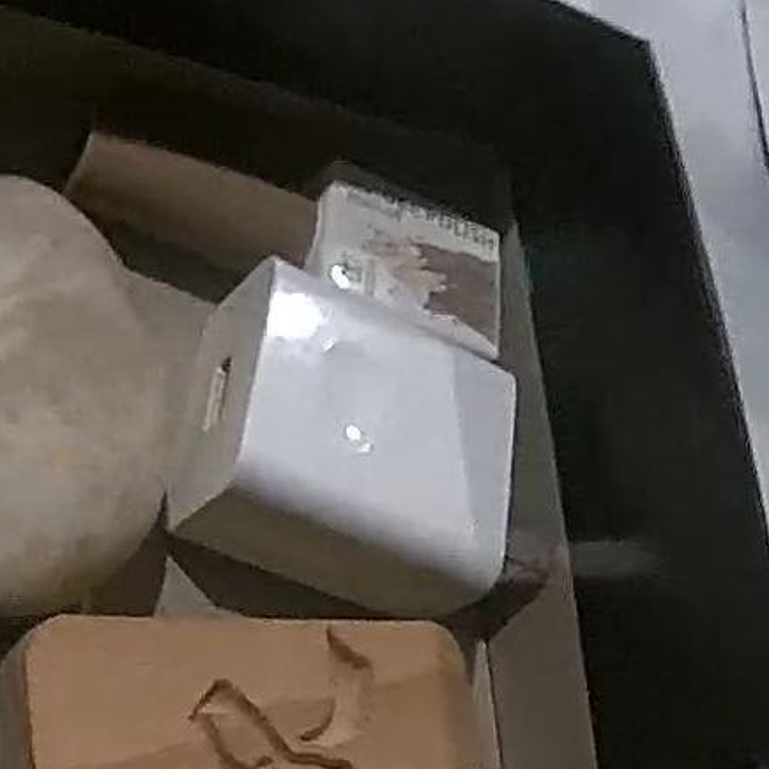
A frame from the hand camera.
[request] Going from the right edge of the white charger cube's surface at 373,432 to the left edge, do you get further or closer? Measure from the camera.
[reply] closer
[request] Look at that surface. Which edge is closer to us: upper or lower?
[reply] lower
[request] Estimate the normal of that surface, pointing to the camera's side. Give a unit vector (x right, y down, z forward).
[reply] [0.55, -0.41, -0.73]
